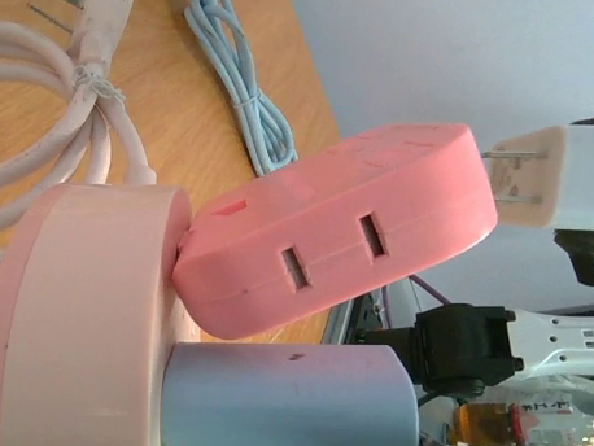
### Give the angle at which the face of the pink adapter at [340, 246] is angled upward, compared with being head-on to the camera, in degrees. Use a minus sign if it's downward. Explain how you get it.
Normal (right, down, forward): (0.03, 0.11, -0.99)
Result: -9

